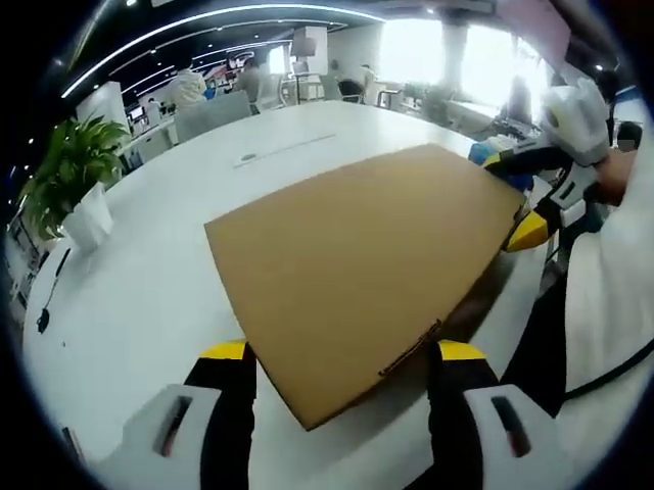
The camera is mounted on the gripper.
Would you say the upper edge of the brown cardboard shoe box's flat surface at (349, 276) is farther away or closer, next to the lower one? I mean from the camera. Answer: Farther away.
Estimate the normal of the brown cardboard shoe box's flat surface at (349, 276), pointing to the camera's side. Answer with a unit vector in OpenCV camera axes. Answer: (-0.03, -0.67, -0.74)
